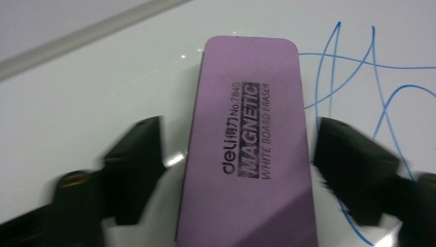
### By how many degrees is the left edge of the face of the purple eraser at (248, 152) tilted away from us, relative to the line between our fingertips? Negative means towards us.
0

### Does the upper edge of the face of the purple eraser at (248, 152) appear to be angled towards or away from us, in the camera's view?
Away from us.

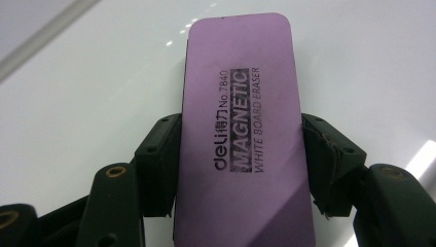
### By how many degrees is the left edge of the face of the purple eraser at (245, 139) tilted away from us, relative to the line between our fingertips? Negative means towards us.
5

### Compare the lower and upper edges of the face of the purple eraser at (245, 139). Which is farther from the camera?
The upper edge.

